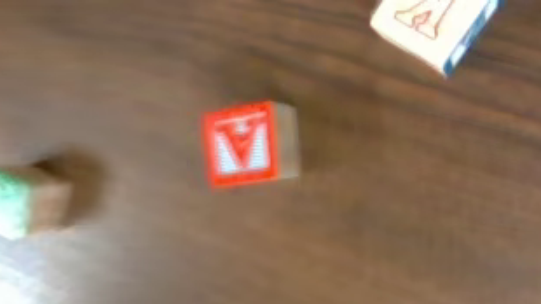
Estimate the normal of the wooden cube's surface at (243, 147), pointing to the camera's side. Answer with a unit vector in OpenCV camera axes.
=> x=-0.31, y=0.00, z=-0.95
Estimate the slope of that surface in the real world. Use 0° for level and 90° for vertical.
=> 1 degree
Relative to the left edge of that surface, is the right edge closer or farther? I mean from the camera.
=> closer
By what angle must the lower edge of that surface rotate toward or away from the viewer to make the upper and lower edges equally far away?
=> 0 degrees
